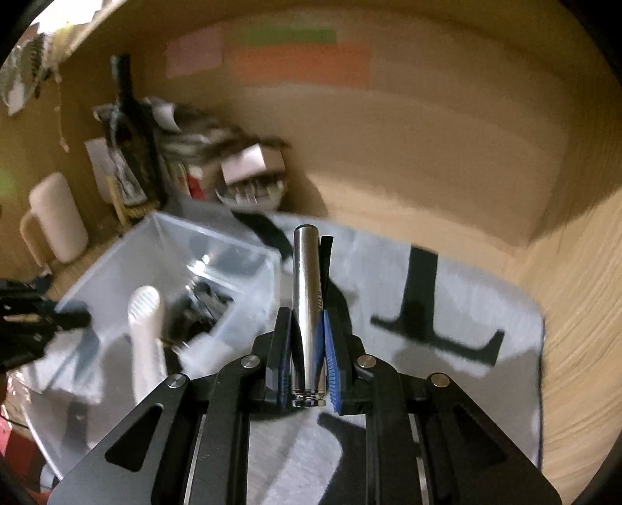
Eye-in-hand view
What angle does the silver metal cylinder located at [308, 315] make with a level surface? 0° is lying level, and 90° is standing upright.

17°.

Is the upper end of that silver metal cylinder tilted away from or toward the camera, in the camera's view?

Away.

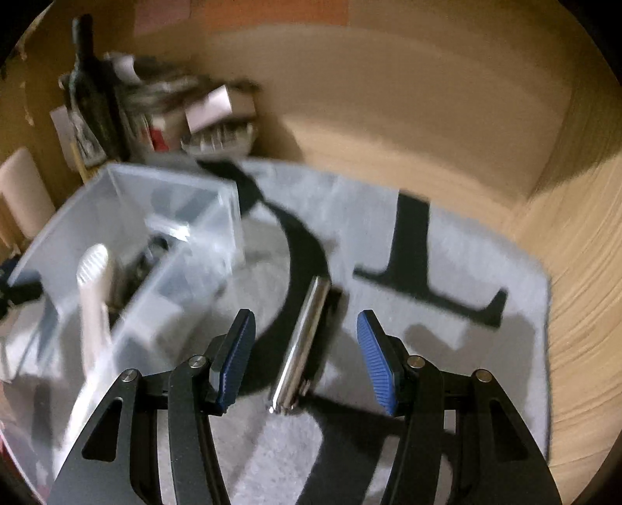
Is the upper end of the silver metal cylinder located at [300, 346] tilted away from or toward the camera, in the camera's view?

Away.

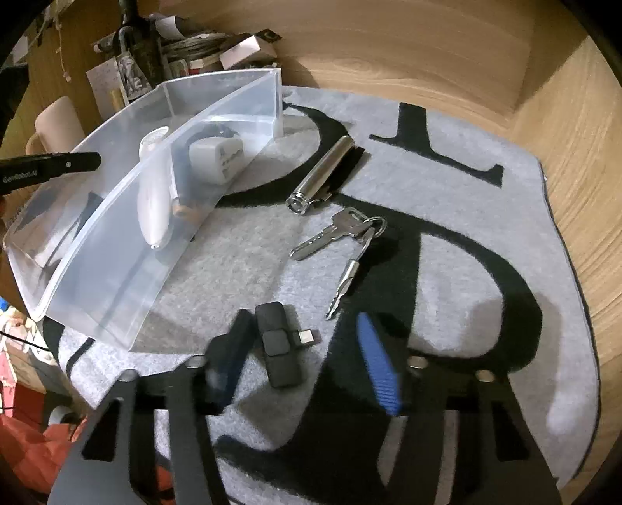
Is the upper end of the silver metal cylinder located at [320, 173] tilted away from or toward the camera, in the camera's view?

Away.

